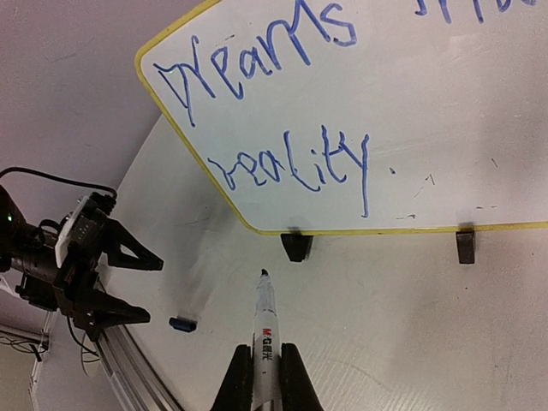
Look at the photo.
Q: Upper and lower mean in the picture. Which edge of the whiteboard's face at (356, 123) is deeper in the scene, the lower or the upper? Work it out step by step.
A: Normal (right, down, forward): x=-0.39, y=0.70, z=-0.60
Result: The lower edge
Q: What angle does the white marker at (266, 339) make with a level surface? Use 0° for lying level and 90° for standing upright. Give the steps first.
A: Ends: lower (268, 410); upper (264, 269)
Axis, upper to lower (right, down, forward): x=0.04, y=0.31, z=-0.95
Up: x=-0.54, y=-0.41, z=-0.74
Result: 33 degrees
